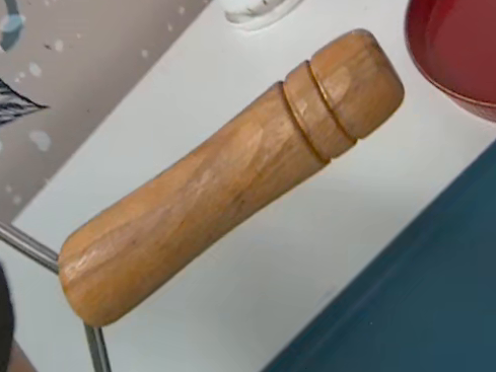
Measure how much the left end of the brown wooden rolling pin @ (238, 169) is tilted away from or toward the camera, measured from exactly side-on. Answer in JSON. {"direction": "away", "degrees": 20}
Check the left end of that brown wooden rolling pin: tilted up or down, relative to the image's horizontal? down
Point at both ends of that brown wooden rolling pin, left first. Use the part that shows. (65, 294) and (388, 61)
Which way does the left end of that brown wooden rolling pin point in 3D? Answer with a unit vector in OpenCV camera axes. x=-0.80, y=0.50, z=0.32
